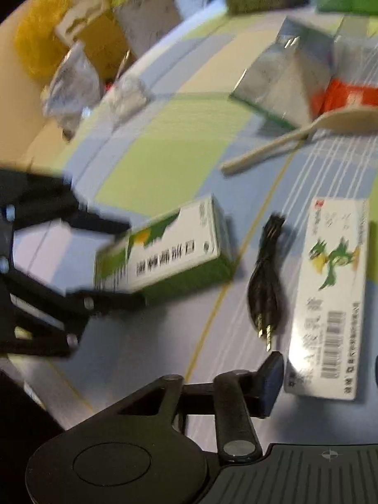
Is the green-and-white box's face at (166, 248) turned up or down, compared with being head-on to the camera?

up

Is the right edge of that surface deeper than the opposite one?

no

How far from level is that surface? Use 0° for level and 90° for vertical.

4 degrees

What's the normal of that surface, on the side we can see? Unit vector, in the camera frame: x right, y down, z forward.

x=-0.42, y=-0.44, z=-0.79

